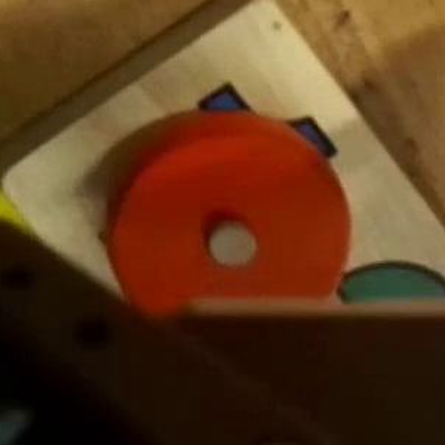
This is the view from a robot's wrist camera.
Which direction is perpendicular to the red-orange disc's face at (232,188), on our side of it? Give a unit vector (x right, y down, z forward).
[0.12, 0.46, -0.88]
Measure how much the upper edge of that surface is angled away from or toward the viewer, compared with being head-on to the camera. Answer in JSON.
{"direction": "toward", "degrees": 26}
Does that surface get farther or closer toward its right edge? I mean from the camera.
farther
